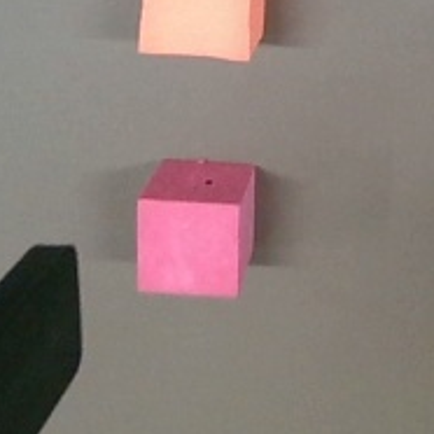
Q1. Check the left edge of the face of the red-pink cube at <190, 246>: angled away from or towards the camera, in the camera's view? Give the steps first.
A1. Normal (right, down, forward): [-0.19, 0.42, -0.89]
Result: Away

